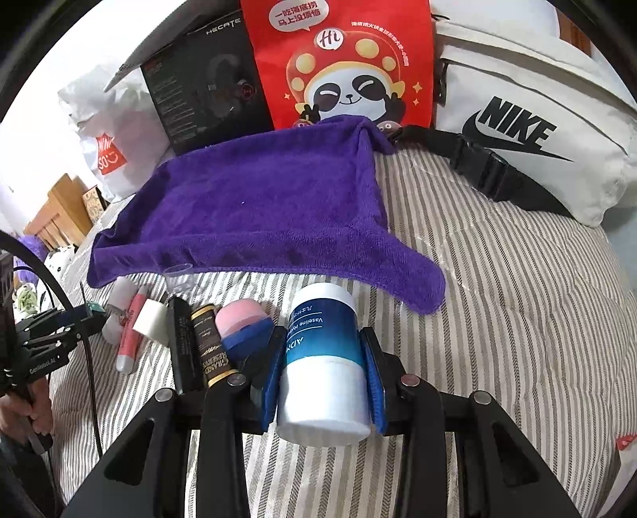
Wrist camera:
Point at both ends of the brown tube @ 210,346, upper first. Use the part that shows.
201,305 and 221,385
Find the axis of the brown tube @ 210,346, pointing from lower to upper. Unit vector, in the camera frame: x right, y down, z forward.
x=-0.44, y=-0.63, z=0.64
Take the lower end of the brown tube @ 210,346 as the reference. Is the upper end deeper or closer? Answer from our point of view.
deeper
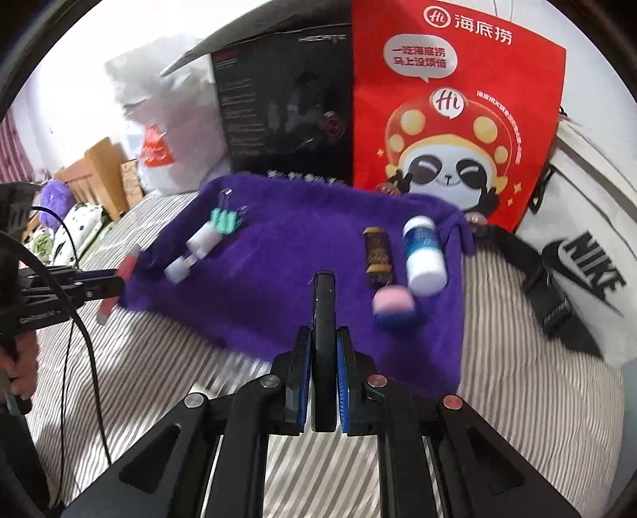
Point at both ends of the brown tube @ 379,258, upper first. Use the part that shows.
375,226 and 382,290
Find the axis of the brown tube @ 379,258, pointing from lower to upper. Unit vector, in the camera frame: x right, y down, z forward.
x=0.09, y=-0.73, z=0.68
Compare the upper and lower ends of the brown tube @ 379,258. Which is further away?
the upper end
